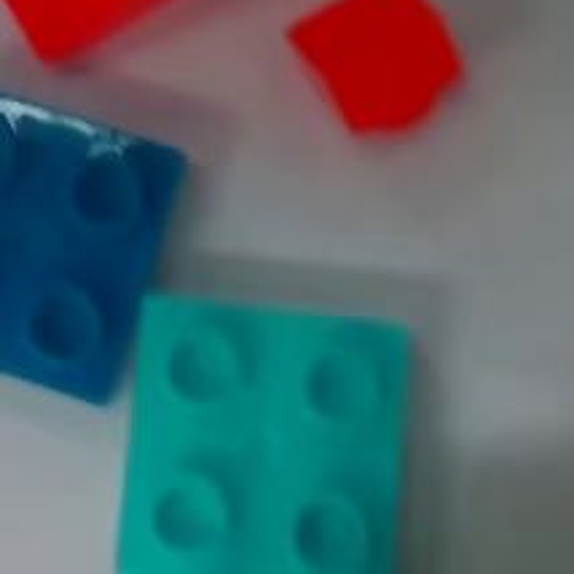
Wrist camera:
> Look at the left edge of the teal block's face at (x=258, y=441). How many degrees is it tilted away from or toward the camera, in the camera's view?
3° toward
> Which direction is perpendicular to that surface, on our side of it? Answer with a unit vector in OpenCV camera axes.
(0.07, -0.01, -1.00)
